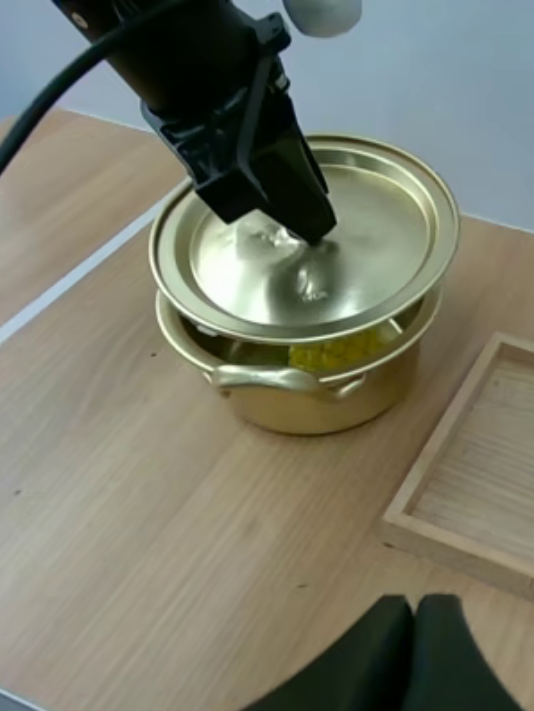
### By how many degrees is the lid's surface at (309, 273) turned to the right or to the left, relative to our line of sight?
8 deg to the left

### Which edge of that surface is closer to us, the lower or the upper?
The lower edge

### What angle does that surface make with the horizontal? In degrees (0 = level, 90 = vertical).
7 deg

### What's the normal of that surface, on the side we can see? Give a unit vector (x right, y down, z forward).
[-0.15, -0.63, -0.76]

